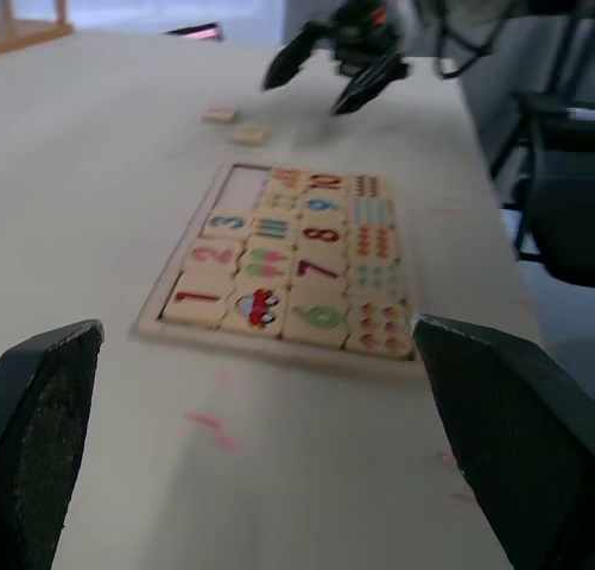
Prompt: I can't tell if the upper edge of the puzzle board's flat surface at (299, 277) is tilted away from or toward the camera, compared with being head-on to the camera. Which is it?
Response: Away.

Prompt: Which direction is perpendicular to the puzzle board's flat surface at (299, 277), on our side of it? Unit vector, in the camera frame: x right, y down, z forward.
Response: (0.13, -0.79, -0.60)

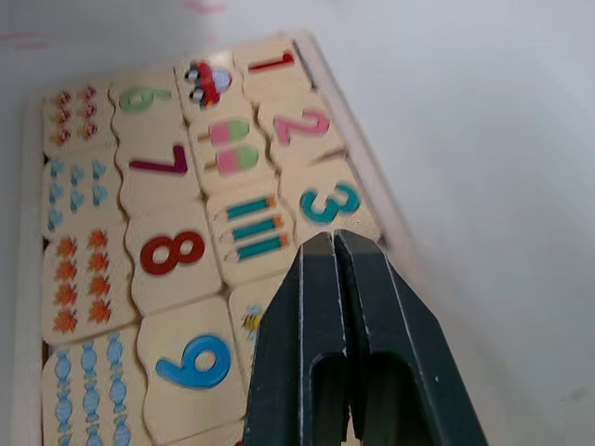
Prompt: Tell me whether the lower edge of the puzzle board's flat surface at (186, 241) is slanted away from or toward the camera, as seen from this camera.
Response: Toward.

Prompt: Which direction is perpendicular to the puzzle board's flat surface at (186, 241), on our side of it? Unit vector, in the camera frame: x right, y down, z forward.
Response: (-0.04, -0.45, -0.89)

